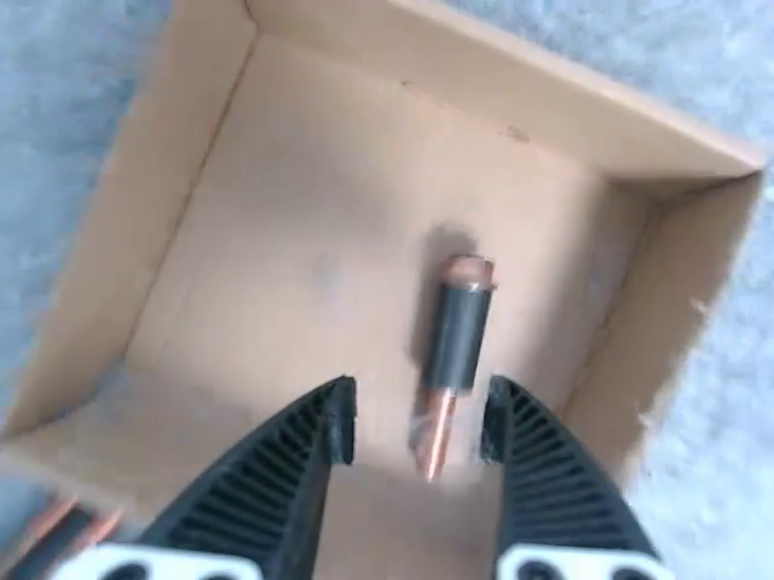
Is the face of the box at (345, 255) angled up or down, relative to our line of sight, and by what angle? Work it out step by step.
Normal (right, down, forward): [-0.01, 0.06, -1.00]
Result: 0°

